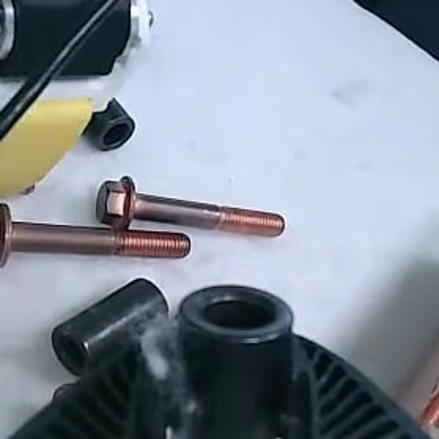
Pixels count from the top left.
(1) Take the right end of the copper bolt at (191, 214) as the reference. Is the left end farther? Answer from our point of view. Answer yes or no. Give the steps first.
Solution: Ends: left (96, 201); right (284, 227)
Axis, right to left (right, down, forward): x=-0.92, y=-0.12, z=-0.38
Result: No
